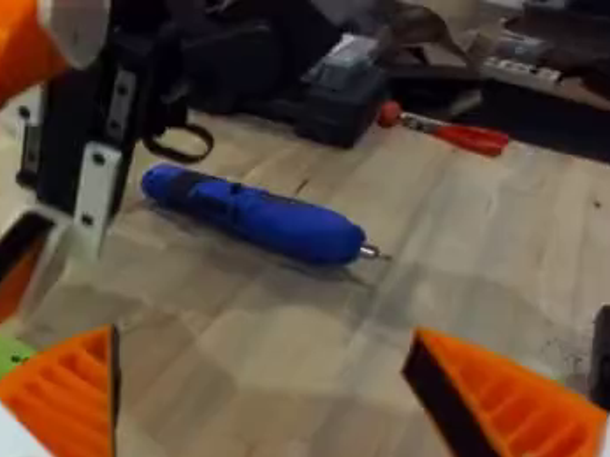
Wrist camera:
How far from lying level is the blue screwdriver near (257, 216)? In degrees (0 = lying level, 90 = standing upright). 2 degrees
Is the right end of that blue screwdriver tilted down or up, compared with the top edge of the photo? down
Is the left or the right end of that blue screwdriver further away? left
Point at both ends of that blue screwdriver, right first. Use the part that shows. (380, 256) and (143, 179)
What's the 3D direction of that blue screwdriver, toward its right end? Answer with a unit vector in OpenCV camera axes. [0.92, 0.33, -0.23]
